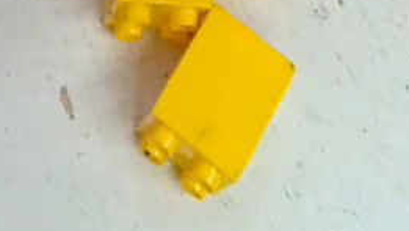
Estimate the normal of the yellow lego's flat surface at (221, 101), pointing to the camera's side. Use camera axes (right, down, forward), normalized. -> x=0.22, y=-0.16, z=-0.96
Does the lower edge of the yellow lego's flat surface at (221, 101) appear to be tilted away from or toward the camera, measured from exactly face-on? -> toward the camera
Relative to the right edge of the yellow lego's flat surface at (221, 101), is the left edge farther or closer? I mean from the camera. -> closer
